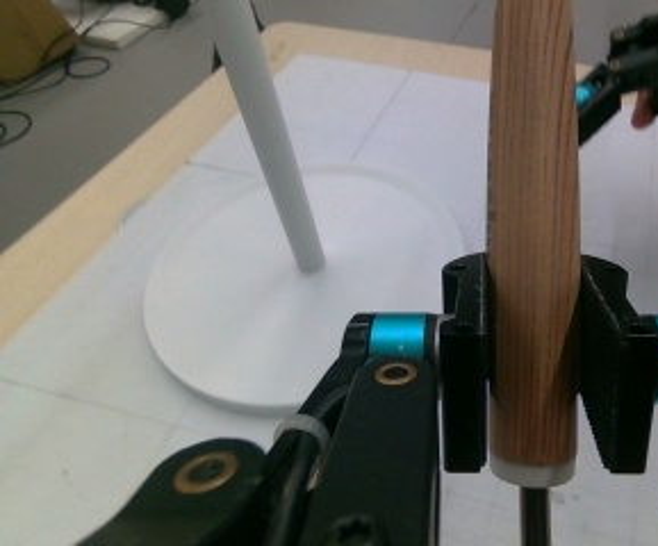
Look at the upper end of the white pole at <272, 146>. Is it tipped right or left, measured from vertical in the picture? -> Left.
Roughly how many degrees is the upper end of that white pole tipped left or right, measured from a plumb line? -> 0°.
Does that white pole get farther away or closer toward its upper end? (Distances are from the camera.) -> Closer.
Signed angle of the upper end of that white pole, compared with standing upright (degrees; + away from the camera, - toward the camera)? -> -1
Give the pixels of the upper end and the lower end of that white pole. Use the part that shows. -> <221, 0> and <316, 270>
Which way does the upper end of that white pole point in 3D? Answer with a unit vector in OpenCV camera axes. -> [-0.19, -0.61, -0.77]
